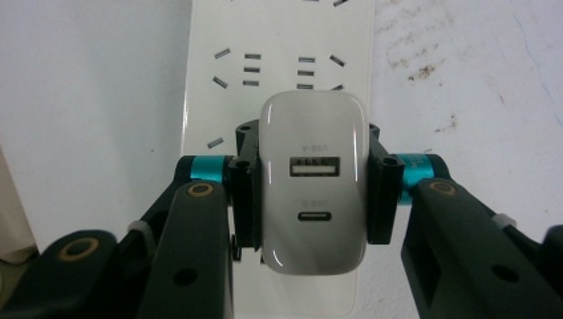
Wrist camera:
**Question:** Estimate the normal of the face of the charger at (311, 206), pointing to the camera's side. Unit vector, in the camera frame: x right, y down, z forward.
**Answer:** x=0.00, y=0.04, z=-1.00

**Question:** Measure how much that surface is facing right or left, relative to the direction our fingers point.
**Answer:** 0 deg

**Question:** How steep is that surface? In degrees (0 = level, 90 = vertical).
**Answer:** 4 deg

